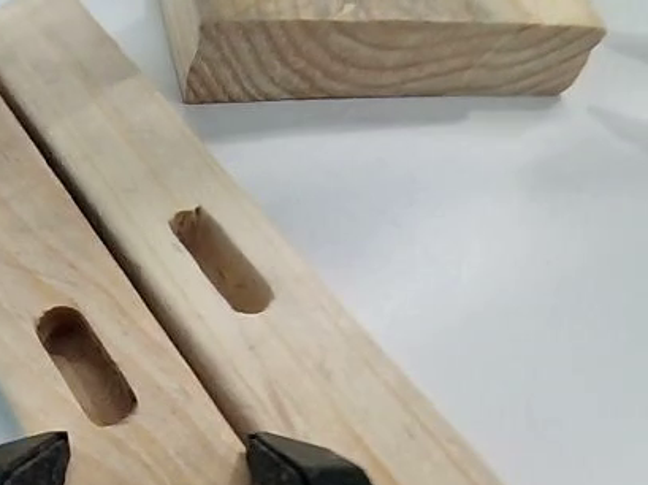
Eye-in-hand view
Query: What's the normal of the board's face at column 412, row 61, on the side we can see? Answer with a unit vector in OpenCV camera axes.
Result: (0.29, 0.71, -0.64)
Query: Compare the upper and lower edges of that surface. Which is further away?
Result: Lower
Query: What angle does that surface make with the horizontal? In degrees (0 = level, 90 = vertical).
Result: 85 degrees
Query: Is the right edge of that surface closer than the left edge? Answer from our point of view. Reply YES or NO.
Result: NO
